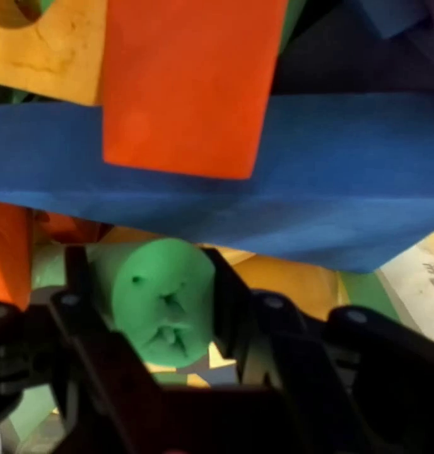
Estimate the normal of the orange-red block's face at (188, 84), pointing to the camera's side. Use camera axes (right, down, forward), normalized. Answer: (-0.03, 0.46, -0.89)
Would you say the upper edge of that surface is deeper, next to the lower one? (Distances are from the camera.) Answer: no
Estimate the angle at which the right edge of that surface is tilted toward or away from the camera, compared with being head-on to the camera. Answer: 5° toward
